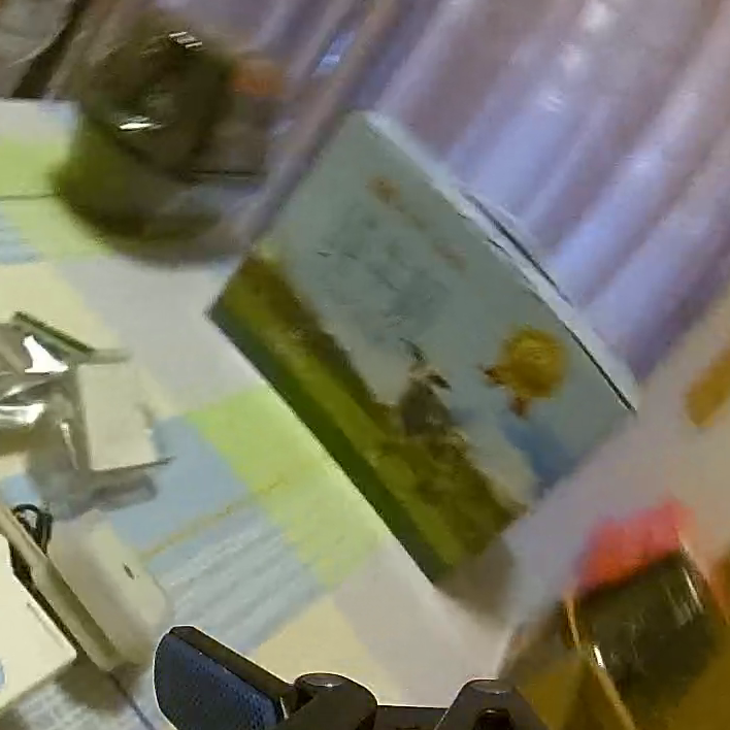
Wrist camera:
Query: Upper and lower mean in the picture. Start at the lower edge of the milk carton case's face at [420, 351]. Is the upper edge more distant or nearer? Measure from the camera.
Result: nearer
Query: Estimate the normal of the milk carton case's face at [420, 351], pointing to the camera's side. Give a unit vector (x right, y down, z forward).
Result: (-0.31, 0.18, -0.93)
